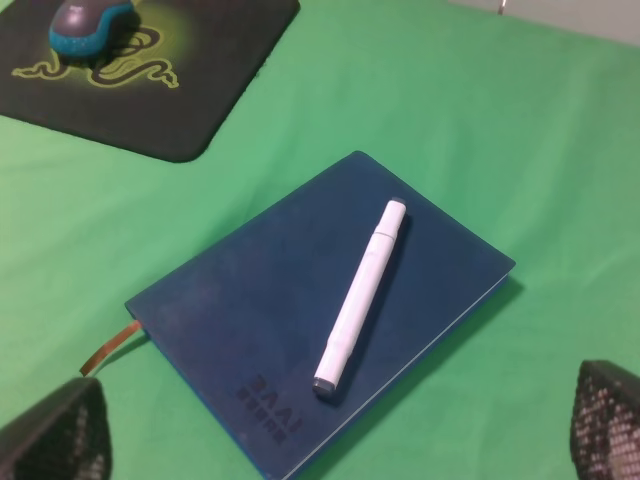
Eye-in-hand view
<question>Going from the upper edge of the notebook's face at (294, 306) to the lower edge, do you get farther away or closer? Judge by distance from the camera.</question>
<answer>Closer.</answer>
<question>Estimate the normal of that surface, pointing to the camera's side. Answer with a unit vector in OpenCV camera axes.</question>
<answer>[-0.01, -0.60, -0.80]</answer>
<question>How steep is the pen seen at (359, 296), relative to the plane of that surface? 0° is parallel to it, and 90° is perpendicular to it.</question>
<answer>2 degrees.</answer>
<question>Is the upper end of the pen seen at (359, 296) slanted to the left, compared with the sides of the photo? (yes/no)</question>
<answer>No.</answer>
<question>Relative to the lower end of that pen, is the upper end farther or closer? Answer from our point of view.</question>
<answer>Farther.</answer>
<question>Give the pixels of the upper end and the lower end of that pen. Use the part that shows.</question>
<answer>(400, 199) and (318, 395)</answer>
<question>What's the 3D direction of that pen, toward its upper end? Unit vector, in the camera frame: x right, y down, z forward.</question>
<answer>[0.37, -0.76, 0.54]</answer>
